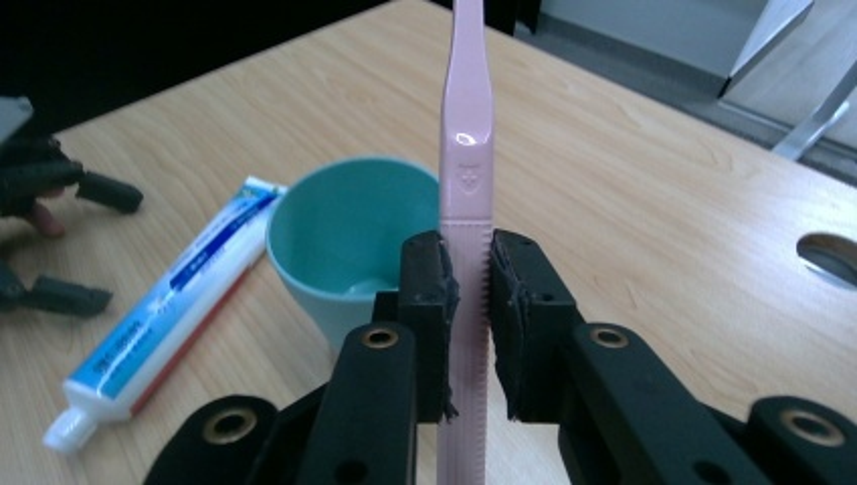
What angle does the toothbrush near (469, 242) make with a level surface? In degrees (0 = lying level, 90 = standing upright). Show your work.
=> Ends: lower (469, 483); upper (468, 0)
Axis, upper to lower (right, down, forward): x=0.01, y=0.99, z=0.11
Up: x=-0.04, y=-0.63, z=-0.78
Result: 45°.
